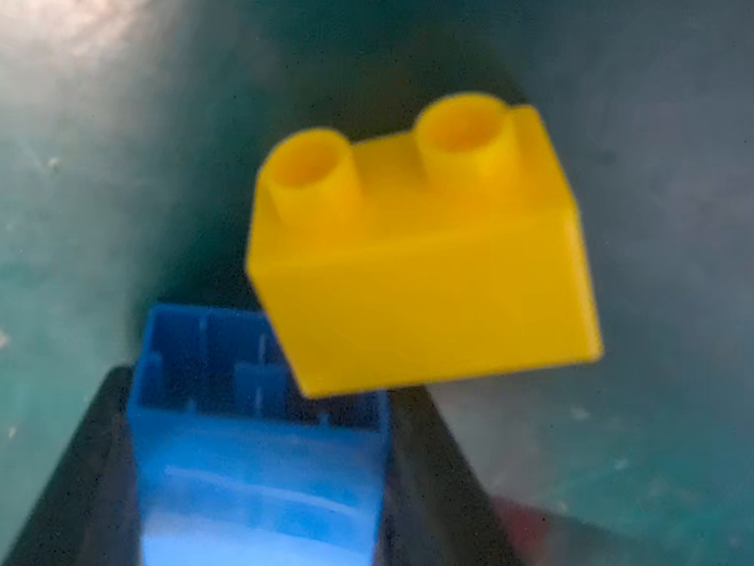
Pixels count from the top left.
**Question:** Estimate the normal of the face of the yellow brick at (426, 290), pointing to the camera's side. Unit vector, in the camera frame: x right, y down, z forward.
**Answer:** (0.05, 0.71, -0.70)

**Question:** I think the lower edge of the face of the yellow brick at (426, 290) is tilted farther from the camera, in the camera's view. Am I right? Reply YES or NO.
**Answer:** YES

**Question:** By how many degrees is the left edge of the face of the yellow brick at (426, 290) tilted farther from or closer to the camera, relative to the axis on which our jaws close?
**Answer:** Farther by 7°

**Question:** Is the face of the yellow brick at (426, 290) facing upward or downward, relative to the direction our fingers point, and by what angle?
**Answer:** Up by 1°

